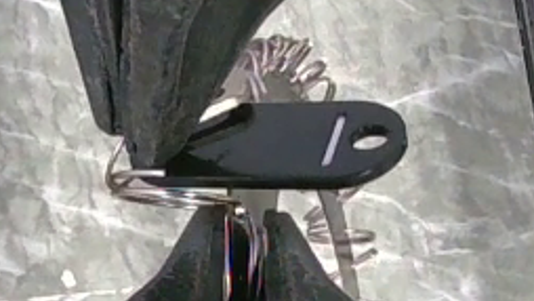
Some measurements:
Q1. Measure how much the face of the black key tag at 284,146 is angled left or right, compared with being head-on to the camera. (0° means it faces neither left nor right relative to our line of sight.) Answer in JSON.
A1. {"direction": "left", "degrees": 16}

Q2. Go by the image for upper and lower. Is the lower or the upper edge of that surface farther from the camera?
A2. Upper.

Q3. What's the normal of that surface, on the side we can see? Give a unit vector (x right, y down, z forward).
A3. x=-0.24, y=-0.57, z=-0.78

